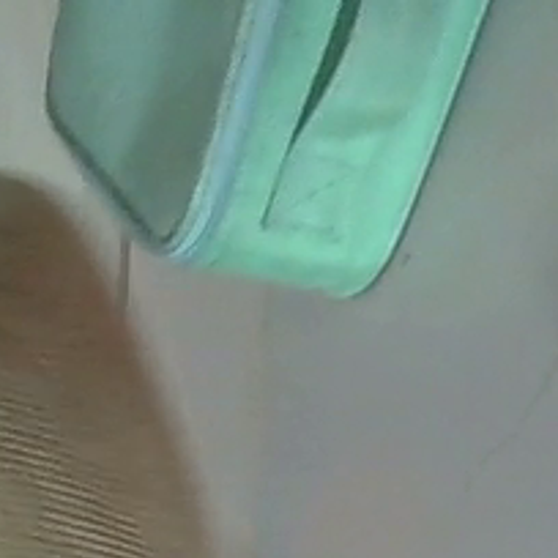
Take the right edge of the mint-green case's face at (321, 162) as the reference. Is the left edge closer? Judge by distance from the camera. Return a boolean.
True
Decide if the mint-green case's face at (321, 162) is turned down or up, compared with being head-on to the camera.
Down.
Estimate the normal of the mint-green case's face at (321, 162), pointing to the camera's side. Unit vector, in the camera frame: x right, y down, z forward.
[0.37, 0.54, -0.75]
